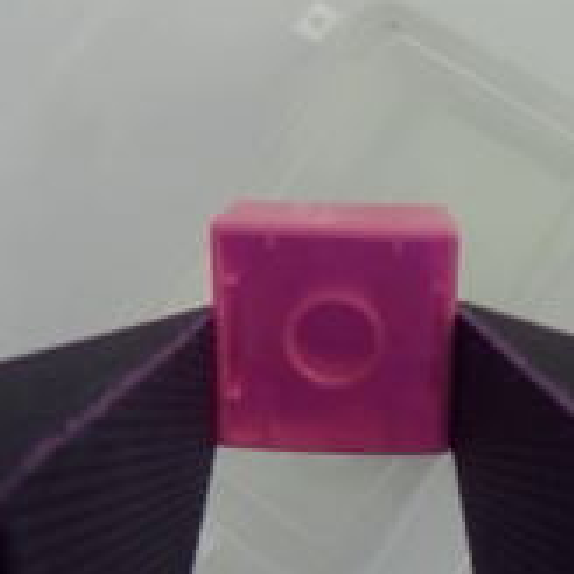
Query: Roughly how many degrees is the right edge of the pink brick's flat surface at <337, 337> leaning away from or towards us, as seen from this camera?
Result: towards us by 3°
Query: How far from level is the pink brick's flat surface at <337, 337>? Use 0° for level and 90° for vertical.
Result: 26°
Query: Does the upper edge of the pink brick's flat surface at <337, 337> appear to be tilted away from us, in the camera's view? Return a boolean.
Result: false
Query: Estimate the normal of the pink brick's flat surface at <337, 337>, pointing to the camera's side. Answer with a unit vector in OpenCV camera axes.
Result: (-0.10, 0.29, -0.95)
